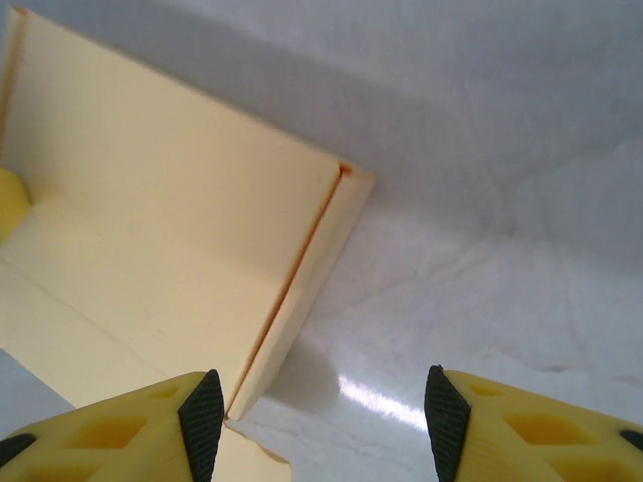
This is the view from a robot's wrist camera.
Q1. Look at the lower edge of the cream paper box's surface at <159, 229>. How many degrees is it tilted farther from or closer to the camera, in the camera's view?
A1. Farther from the camera by 7 degrees.

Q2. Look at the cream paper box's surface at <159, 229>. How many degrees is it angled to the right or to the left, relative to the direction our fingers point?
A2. To the left by 18 degrees.

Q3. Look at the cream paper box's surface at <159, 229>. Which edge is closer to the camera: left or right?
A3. The right edge.

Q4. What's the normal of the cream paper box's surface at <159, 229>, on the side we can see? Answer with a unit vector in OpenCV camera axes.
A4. (-0.29, 0.12, -0.95)

